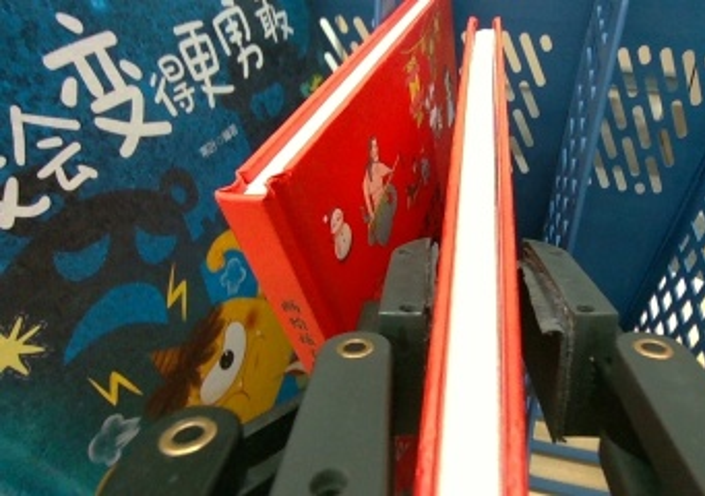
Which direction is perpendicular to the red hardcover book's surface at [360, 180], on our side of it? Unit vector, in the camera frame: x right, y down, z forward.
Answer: (0.91, 0.04, -0.42)
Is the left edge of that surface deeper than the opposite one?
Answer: No
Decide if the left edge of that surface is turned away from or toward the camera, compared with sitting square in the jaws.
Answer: Toward
